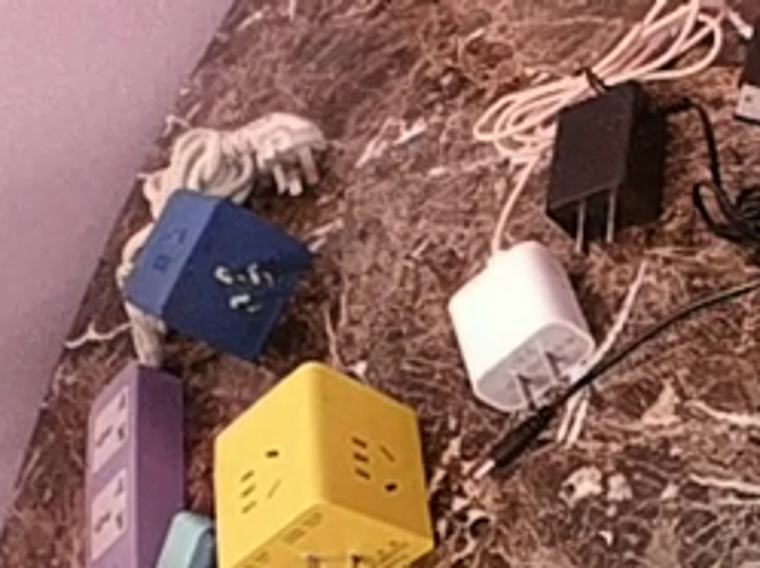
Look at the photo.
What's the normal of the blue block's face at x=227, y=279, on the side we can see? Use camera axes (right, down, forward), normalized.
[0.53, 0.20, -0.83]
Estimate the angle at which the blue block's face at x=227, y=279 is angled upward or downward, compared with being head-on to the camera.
Downward by 11 degrees.
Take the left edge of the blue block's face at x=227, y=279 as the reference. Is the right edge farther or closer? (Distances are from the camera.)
Farther.
